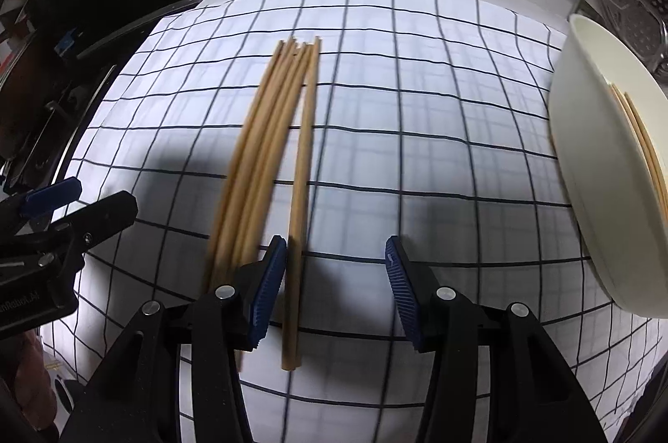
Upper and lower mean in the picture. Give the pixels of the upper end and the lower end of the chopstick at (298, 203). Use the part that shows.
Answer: (318, 37) and (289, 370)
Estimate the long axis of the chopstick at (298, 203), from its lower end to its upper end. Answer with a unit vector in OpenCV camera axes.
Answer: x=0.03, y=-0.96, z=0.28
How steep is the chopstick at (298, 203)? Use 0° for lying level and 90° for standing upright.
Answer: 0 degrees
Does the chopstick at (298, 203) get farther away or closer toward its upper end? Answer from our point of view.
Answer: Farther away
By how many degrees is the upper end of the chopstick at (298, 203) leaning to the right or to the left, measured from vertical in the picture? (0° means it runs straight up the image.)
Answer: 5 degrees to the right
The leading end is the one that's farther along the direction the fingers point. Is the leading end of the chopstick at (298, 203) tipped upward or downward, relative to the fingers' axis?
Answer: Upward
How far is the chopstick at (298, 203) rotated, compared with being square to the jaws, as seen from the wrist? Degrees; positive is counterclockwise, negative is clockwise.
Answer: -2
